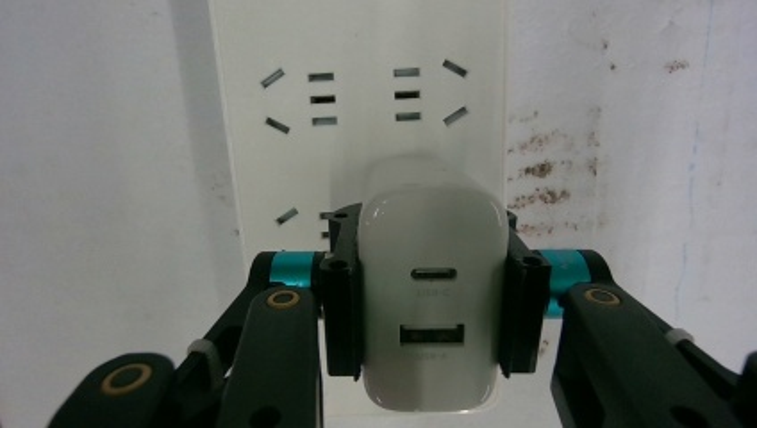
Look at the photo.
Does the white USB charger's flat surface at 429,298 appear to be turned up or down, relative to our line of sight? down
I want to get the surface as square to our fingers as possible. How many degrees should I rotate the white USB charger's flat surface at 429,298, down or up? turn it down by 4°
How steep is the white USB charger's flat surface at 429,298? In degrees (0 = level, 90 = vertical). 1°
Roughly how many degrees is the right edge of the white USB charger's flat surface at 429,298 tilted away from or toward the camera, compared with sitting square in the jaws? 0°
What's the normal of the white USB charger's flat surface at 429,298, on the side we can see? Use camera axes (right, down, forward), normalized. [0.00, 0.24, -0.97]
